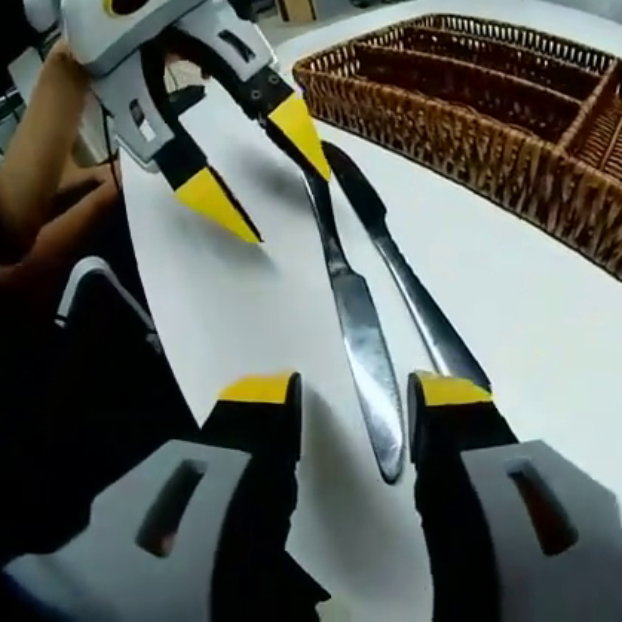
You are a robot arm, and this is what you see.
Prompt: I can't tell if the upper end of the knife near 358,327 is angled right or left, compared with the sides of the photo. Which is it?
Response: left

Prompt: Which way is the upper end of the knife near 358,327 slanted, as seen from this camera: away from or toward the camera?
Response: away

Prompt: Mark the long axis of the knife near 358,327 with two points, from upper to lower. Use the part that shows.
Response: 312,170 and 406,479

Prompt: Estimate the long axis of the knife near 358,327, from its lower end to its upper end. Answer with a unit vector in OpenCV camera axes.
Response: x=-0.17, y=-0.85, z=0.50

